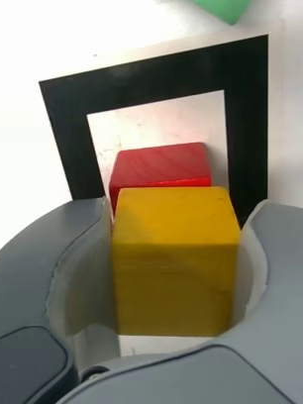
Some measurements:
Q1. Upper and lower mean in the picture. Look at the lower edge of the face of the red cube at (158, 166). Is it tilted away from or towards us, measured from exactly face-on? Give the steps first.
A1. Normal (right, down, forward): [-0.08, -0.87, -0.48]
Result: towards

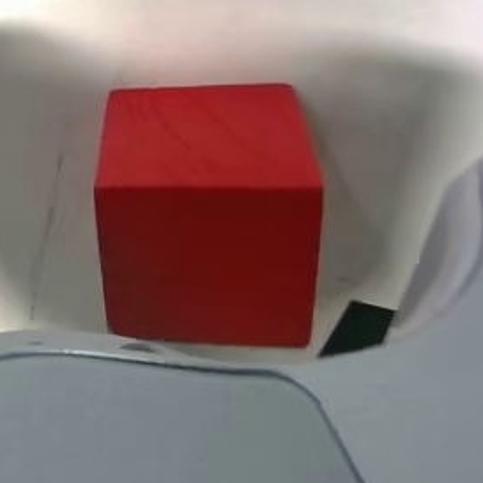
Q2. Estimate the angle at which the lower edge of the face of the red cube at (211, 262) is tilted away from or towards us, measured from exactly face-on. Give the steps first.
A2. Normal (right, down, forward): [0.15, 0.60, -0.79]
Result: away by 39 deg

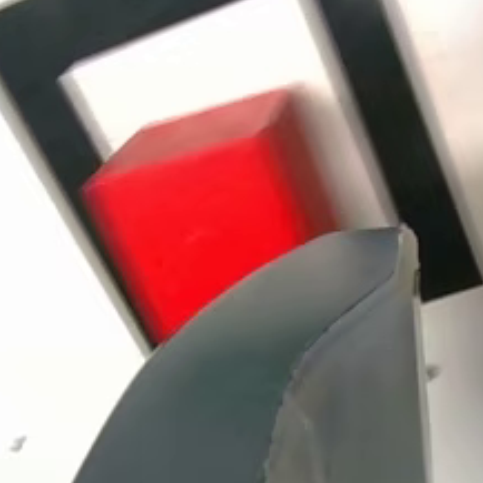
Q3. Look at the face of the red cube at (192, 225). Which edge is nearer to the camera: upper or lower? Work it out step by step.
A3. Normal (right, down, forward): [-0.20, 0.39, -0.90]
Result: upper

